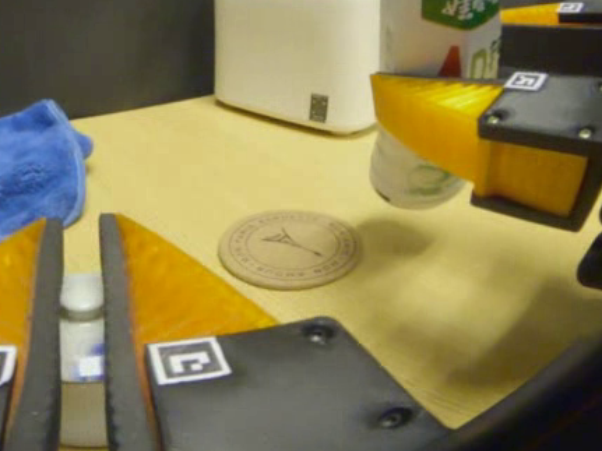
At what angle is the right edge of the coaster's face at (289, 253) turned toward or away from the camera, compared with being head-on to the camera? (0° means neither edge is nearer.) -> Away from the camera by 6 deg
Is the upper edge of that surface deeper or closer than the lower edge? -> Deeper
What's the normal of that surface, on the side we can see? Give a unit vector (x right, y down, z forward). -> (0.06, -0.82, -0.57)
